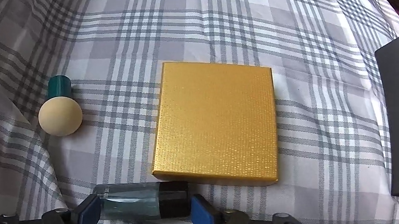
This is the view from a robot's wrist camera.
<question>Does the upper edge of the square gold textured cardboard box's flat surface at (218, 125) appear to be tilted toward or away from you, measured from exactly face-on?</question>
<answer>Away.</answer>
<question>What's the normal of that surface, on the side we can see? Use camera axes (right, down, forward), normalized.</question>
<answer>[0.02, -0.38, -0.93]</answer>
